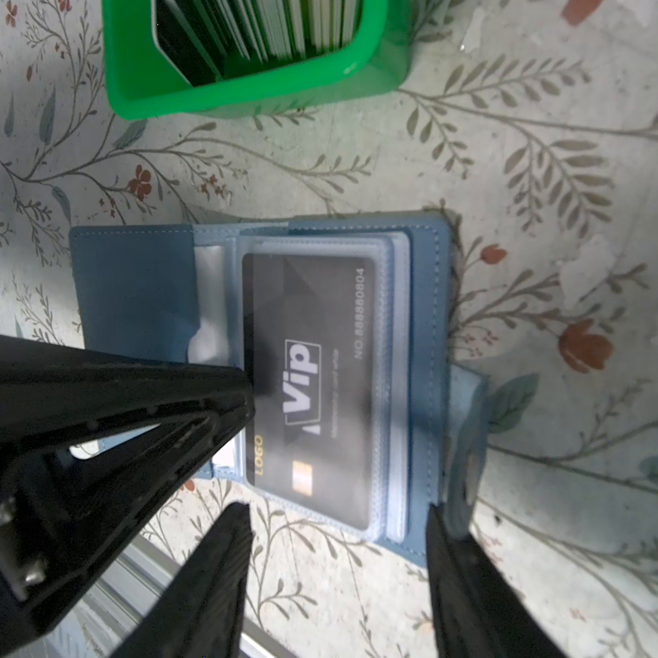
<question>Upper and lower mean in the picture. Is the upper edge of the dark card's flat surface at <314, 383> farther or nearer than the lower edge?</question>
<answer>Nearer.</answer>
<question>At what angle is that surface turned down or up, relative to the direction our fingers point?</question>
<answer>Up by 20 degrees.</answer>
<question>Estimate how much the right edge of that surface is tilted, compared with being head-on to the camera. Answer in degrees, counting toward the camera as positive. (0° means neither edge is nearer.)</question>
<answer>34</answer>
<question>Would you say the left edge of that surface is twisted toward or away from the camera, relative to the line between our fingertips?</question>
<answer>Away from the camera.</answer>
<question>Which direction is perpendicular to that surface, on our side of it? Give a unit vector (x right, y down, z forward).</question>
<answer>(-0.50, 0.16, -0.85)</answer>
